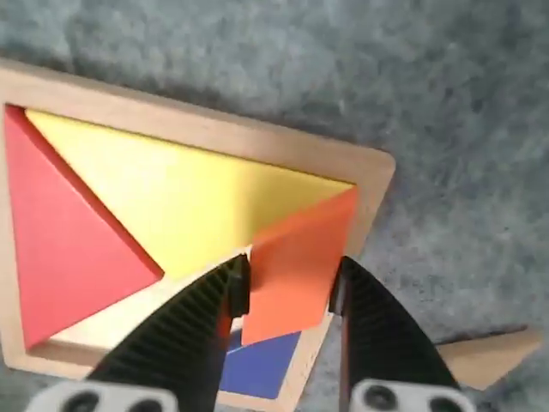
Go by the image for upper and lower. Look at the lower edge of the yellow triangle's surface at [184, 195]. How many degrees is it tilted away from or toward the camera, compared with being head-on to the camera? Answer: Away from the camera by 29 degrees.
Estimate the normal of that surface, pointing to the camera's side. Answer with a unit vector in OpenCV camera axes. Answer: [-0.06, 0.50, -0.86]
